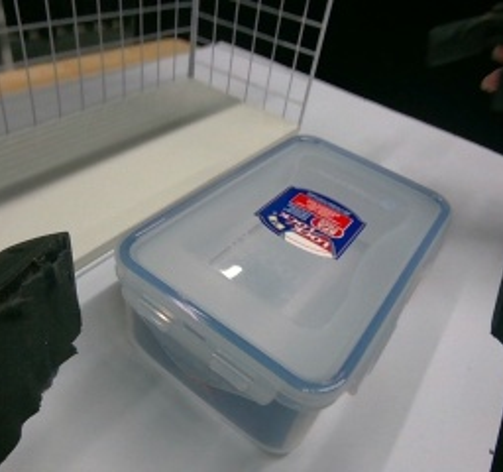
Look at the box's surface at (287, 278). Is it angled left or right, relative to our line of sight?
right
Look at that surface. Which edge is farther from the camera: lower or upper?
upper
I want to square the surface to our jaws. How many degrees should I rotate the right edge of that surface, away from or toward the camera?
turn it 9 degrees toward the camera
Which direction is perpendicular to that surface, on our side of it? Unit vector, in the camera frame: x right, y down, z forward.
(0.17, -0.74, -0.65)
